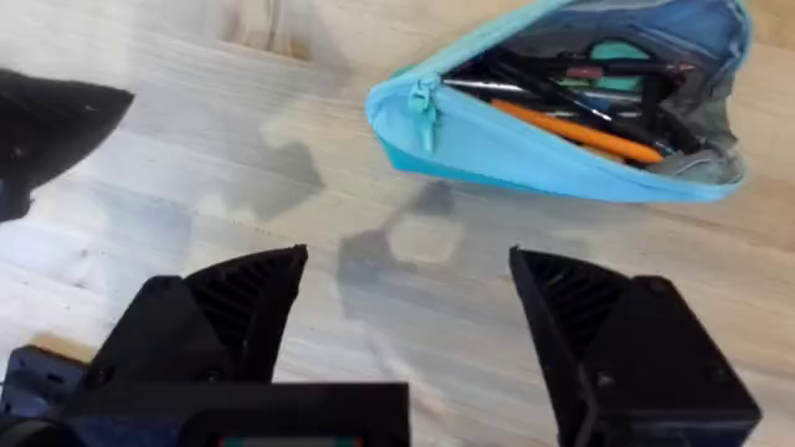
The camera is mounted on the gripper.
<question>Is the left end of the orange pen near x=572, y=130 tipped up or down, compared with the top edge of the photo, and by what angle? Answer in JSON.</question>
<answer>{"direction": "up", "degrees": 18}</answer>
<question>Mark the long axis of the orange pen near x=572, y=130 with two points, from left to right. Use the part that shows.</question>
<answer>x=490, y=103 and x=662, y=160</answer>
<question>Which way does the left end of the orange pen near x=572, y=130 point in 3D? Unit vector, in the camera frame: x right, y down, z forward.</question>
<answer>[-0.94, -0.33, 0.04]</answer>
